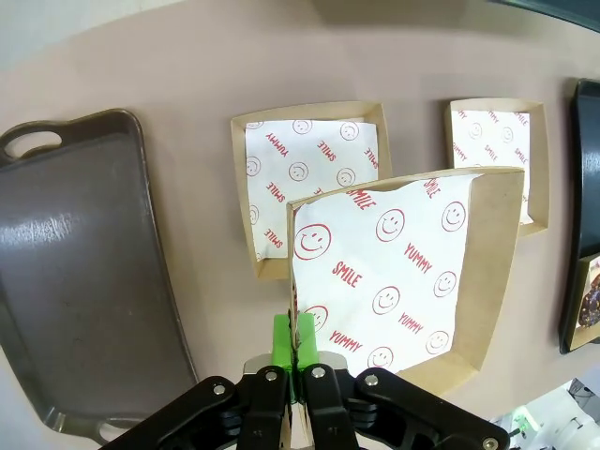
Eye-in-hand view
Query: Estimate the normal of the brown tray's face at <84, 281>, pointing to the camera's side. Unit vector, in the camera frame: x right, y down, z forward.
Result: [0.06, 0.20, -0.98]
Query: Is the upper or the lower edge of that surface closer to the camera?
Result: the upper edge
